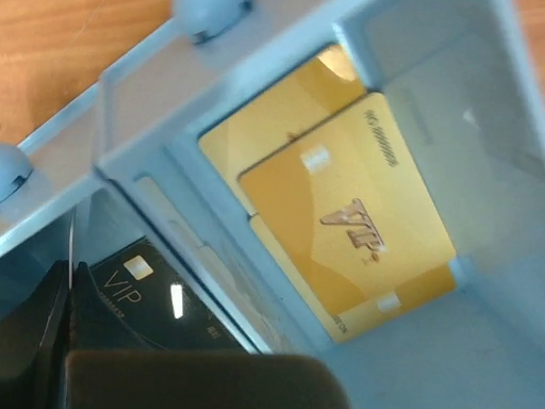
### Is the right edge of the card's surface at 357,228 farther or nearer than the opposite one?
Farther

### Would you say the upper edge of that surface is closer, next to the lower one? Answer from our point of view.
Yes

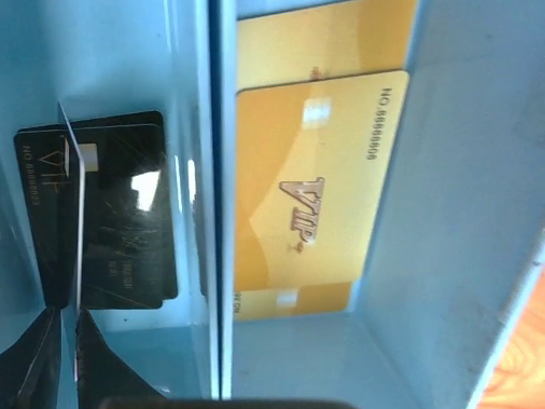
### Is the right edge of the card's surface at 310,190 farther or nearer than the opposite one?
Farther

